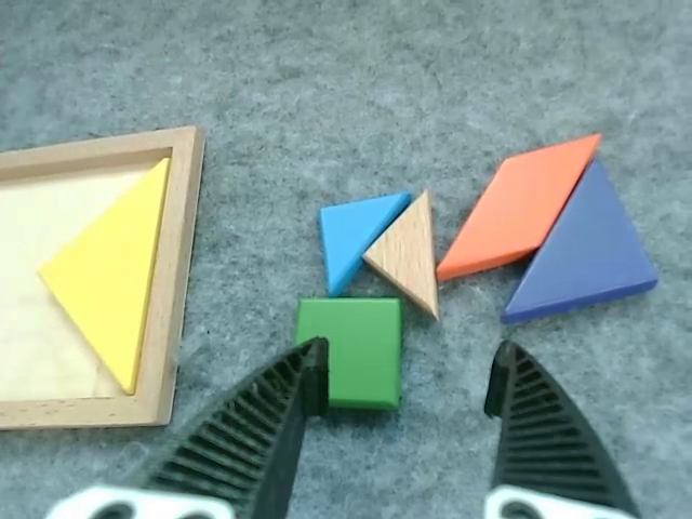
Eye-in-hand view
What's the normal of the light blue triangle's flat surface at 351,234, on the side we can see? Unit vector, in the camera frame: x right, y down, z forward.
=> x=-0.19, y=-0.39, z=-0.90
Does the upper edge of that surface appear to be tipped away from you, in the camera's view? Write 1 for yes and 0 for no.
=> 1
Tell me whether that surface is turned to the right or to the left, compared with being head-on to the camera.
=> left
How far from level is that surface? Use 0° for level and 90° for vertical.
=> 2°
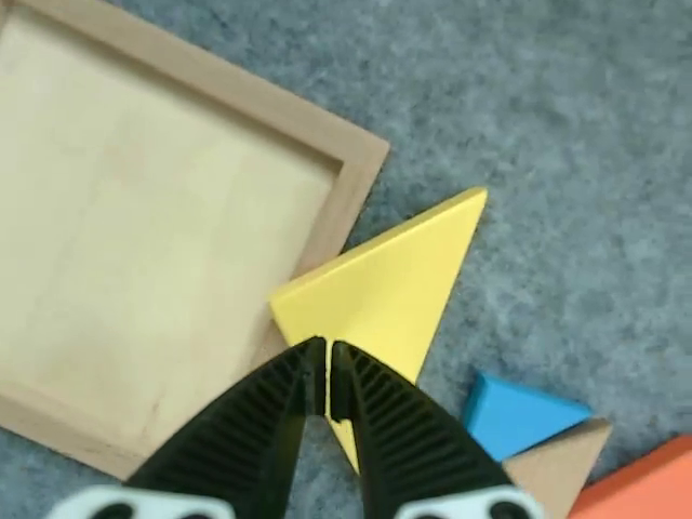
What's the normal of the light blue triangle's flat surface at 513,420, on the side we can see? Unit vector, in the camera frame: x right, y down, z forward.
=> x=0.01, y=0.10, z=-0.99
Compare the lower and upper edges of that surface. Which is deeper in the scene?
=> lower
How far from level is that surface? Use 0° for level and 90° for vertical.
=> 1°
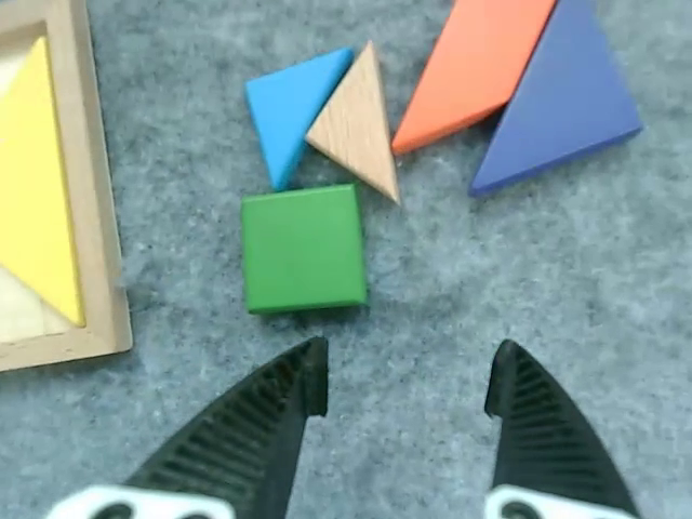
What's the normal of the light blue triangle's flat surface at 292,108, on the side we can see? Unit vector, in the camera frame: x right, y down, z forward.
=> x=-0.17, y=-0.05, z=-0.98
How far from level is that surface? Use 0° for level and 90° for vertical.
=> 2°
